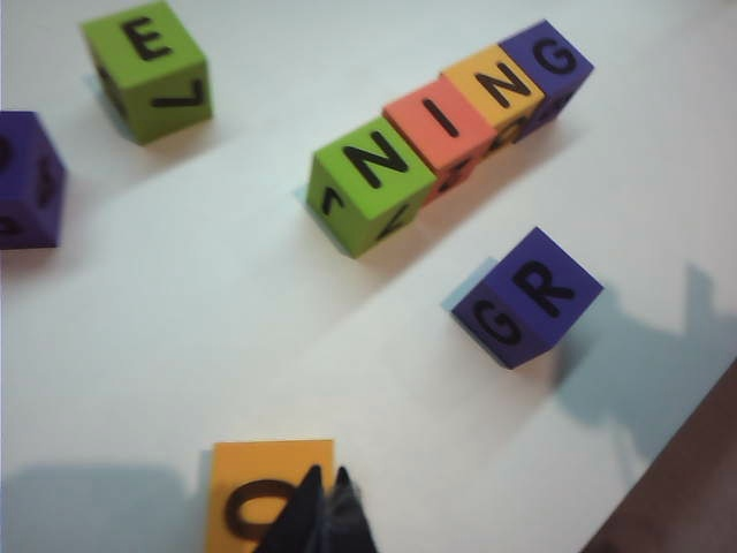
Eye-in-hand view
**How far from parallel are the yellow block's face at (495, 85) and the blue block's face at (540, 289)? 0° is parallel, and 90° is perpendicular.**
1°.

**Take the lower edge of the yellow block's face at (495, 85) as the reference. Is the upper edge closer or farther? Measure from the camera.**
Farther.

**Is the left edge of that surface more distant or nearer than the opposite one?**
Nearer.

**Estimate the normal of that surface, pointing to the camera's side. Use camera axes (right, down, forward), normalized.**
[0.19, -0.40, -0.90]

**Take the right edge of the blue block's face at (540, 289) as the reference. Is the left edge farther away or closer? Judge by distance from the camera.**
Closer.

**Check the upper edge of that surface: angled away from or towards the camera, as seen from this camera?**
Away from the camera.

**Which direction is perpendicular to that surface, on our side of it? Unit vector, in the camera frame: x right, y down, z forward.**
[0.18, -0.39, -0.90]

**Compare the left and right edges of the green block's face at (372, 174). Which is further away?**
The right edge.

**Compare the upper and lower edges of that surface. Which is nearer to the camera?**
The lower edge.

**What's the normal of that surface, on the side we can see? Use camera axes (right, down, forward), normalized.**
[0.18, -0.40, -0.90]

